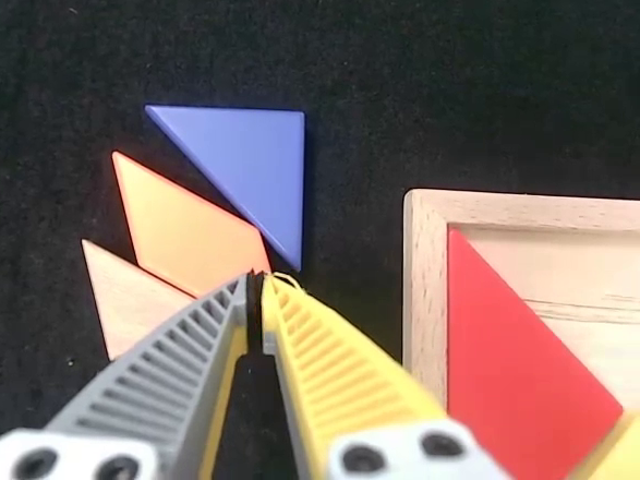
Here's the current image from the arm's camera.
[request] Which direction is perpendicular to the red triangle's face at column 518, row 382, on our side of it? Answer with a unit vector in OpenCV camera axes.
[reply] [0.11, -0.17, -0.98]
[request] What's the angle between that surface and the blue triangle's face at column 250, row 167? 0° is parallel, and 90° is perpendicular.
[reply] 3 deg
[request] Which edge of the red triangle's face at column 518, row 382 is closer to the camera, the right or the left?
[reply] left
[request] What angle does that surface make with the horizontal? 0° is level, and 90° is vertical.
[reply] 2 deg
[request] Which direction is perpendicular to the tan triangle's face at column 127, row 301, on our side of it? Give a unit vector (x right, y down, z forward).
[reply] [0.03, -0.09, -1.00]
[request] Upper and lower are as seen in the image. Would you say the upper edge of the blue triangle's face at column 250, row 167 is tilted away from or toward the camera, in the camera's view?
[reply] away
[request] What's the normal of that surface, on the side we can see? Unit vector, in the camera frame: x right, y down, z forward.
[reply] [0.09, -0.11, -0.99]
